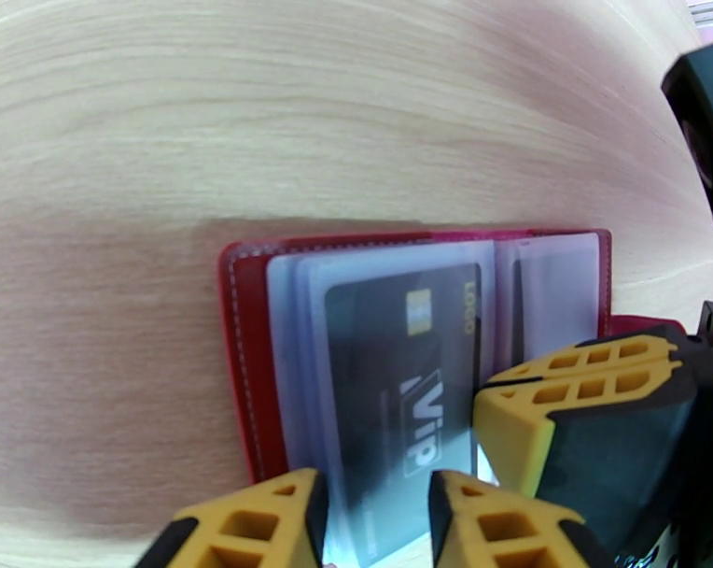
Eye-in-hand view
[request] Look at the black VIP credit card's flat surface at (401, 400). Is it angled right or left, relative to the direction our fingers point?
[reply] right
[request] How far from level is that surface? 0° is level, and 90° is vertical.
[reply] 8 degrees
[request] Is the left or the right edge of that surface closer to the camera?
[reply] the left edge
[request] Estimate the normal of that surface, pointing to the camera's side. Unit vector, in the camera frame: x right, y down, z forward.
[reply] x=0.53, y=0.07, z=-0.85
